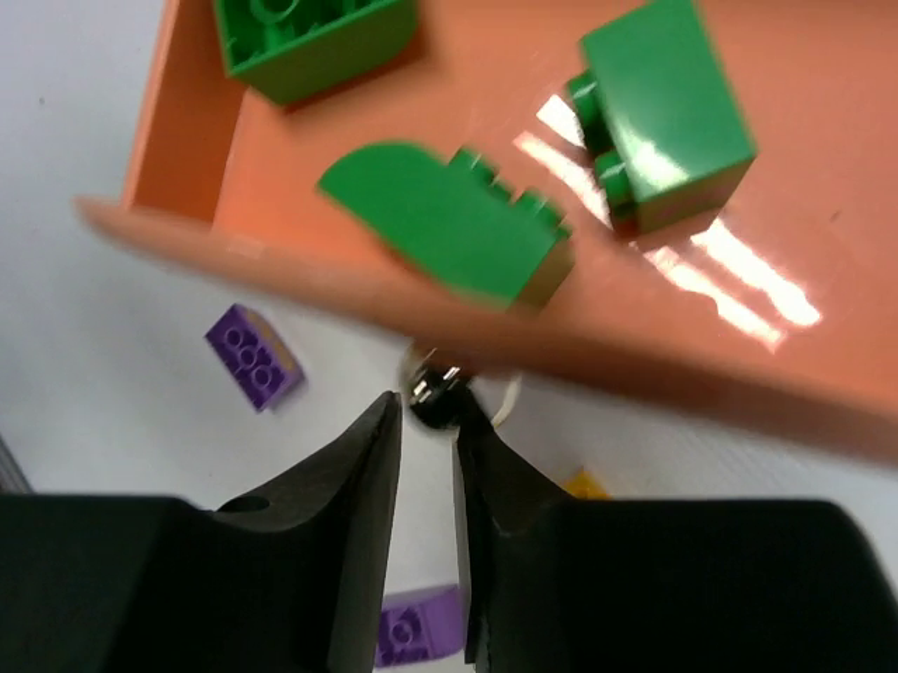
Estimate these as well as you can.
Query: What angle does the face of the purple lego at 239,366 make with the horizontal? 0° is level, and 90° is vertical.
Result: 1 deg
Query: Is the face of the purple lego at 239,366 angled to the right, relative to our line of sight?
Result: nope
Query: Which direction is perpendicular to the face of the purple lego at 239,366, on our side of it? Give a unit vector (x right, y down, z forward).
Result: (-0.30, -0.07, -0.95)
